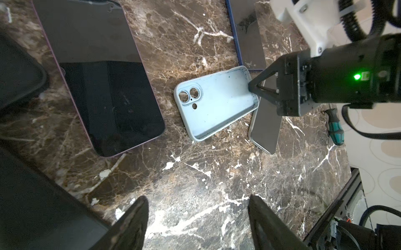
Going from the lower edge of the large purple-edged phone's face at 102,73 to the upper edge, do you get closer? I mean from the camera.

No

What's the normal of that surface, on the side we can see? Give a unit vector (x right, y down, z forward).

x=0.51, y=-0.11, z=-0.85

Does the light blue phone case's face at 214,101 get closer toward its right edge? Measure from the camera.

No

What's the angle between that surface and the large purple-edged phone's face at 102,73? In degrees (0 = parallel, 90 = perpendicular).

1°

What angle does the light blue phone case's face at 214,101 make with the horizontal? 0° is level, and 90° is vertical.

1°

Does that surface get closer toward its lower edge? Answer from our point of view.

Yes

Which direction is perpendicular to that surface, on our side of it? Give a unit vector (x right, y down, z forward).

x=0.51, y=-0.12, z=-0.85

